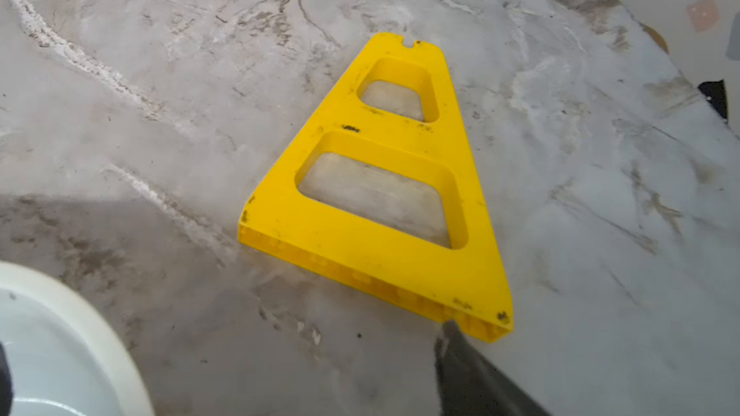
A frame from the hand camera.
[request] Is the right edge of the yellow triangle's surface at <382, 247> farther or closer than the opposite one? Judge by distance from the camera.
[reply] farther
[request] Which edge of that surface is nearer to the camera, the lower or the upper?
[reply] lower
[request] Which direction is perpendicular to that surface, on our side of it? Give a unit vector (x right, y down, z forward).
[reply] x=0.24, y=-0.48, z=-0.85
